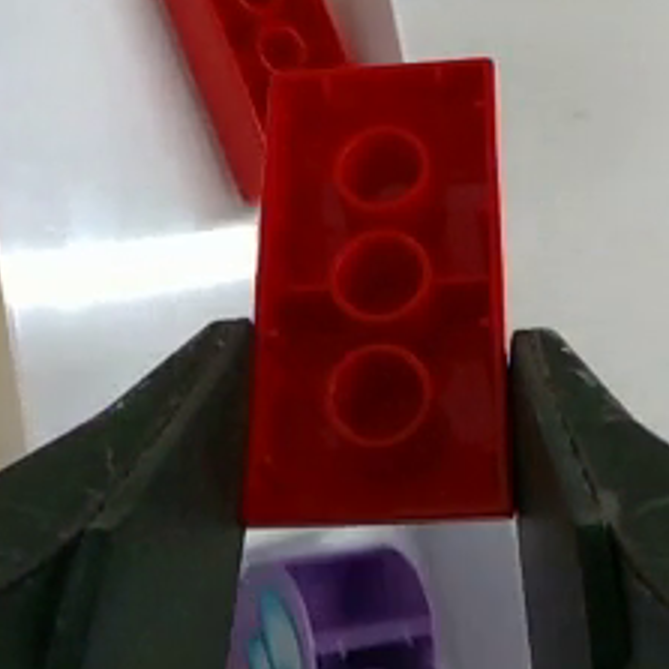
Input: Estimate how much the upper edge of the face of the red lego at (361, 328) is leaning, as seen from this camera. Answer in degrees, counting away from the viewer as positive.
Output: 21
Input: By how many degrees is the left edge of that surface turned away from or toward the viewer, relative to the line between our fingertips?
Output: 3 degrees away
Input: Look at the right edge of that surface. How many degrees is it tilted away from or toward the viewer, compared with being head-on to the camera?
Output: 8 degrees toward
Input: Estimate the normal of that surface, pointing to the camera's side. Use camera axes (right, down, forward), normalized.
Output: x=-0.14, y=-0.34, z=-0.93
